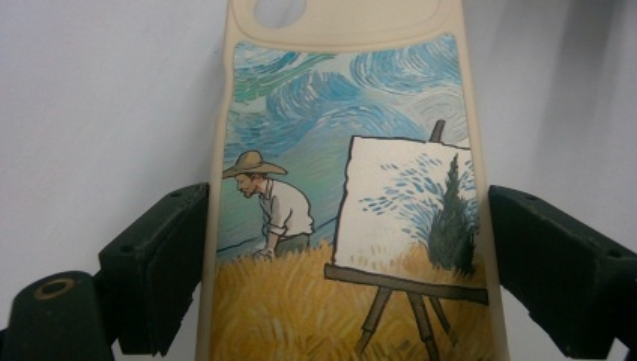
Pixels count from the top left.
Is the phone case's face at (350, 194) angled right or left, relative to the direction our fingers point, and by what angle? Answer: left by 1 deg
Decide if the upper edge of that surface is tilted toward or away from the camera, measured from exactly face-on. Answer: away from the camera
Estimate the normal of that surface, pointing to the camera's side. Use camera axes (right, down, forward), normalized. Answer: (-0.01, -0.27, -0.96)
